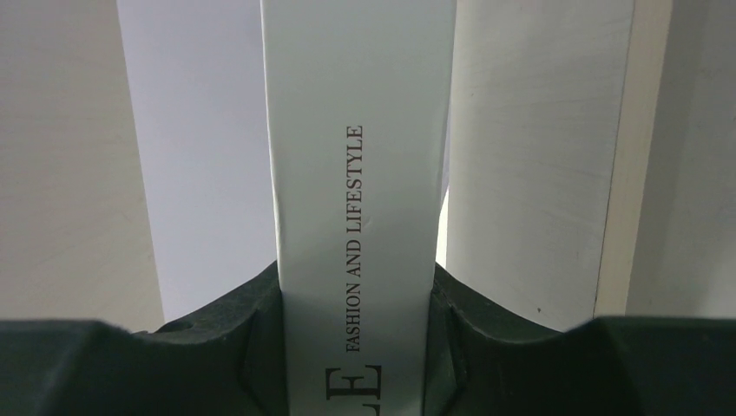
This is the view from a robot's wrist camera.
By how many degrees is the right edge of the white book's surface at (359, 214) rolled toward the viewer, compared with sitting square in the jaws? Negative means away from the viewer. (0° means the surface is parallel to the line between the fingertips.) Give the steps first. Normal (right, down, forward): x=0.04, y=0.24, z=-0.97
Line between the fingertips: x=1.00, y=0.00, z=0.01
Result: -1
